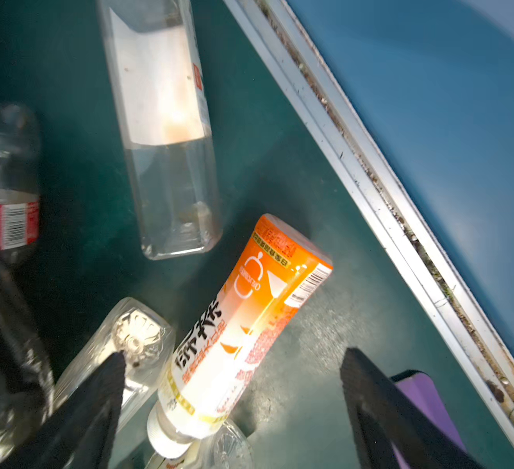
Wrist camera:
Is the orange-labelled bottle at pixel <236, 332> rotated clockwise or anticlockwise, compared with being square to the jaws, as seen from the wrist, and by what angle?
34 degrees clockwise
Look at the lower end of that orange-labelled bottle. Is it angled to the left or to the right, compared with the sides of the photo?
left
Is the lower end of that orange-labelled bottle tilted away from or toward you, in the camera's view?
away
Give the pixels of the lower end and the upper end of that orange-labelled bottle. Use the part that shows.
<152, 458> and <302, 234>
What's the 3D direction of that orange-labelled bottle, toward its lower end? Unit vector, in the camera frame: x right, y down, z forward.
x=-0.56, y=0.82, z=0.13
